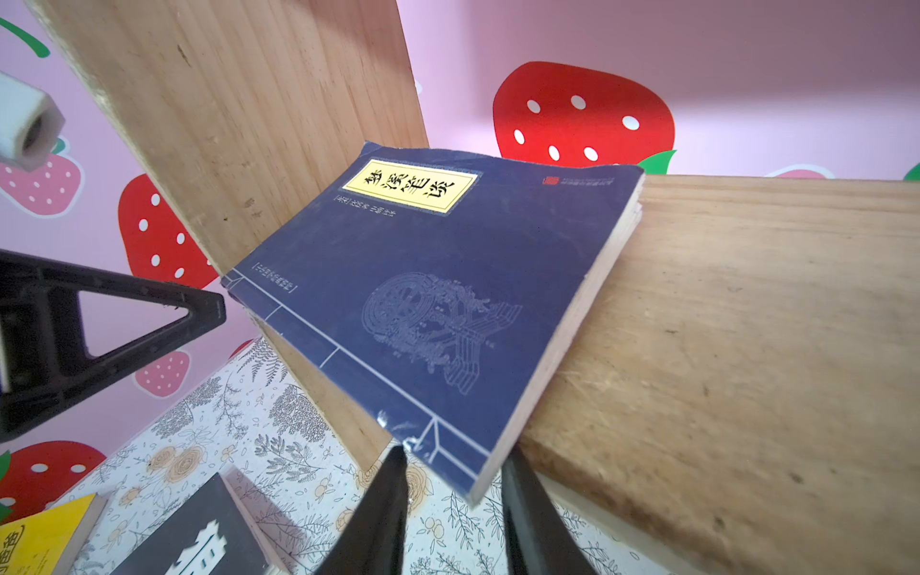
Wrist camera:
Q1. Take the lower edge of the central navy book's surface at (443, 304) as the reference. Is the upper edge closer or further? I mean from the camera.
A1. further

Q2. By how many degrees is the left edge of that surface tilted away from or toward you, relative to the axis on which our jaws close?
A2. away by 16 deg

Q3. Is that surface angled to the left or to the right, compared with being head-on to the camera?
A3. left

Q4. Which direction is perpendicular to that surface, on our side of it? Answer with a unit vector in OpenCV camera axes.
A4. [-0.26, -0.67, -0.70]

